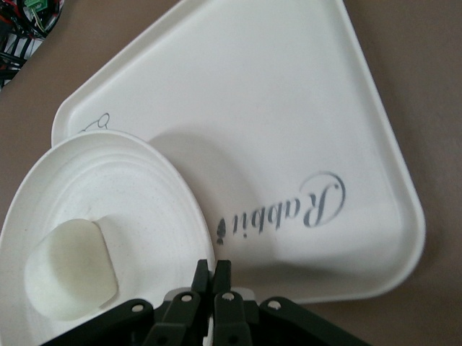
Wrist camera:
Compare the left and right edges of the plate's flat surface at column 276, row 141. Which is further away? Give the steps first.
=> Normal (right, down, forward): (-0.53, -0.12, -0.84)
Result: The left edge.
